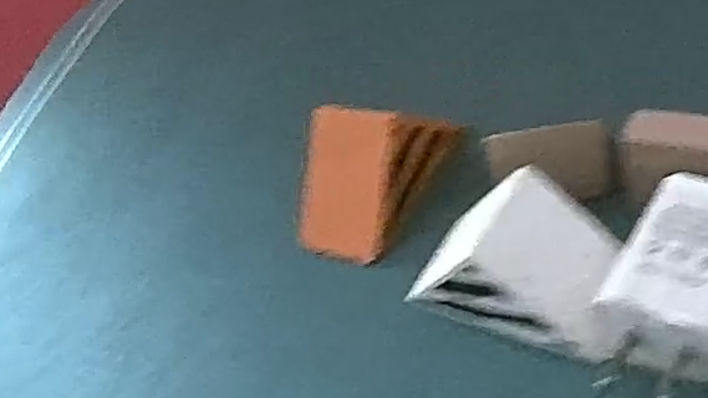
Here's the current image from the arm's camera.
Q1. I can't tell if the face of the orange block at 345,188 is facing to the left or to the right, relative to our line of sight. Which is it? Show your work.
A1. Normal (right, down, forward): [-0.61, 0.04, -0.79]
Result: Left

